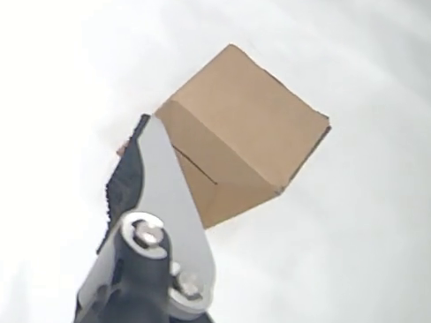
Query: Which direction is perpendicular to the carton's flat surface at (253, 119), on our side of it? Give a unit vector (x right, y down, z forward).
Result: x=0.56, y=-0.41, z=-0.72
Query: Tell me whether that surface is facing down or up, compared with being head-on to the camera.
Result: up
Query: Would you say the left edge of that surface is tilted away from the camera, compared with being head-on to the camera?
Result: no
